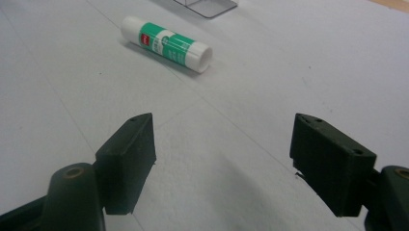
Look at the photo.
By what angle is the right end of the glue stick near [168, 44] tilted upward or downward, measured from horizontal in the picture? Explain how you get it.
Ends: right [209, 62]; left [121, 24]
Result: down by 24 deg
